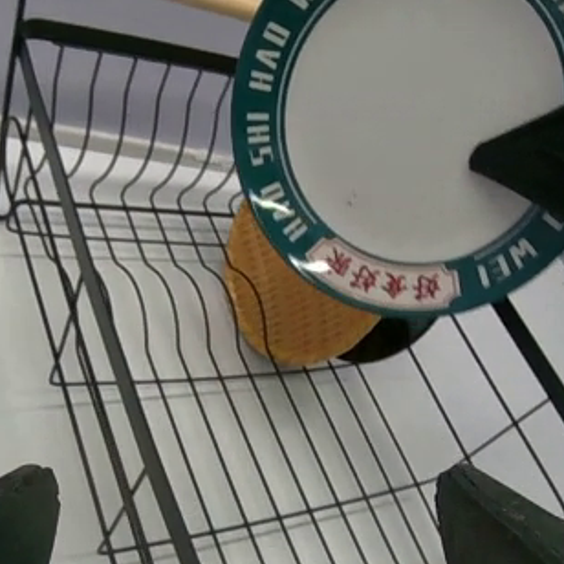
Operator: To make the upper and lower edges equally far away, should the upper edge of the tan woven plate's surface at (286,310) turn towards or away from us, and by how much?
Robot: Turn it towards us by 5°
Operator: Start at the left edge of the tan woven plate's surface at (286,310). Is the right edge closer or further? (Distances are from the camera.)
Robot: Closer
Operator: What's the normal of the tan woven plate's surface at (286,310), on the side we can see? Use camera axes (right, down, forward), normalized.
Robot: (-0.69, -0.09, -0.72)
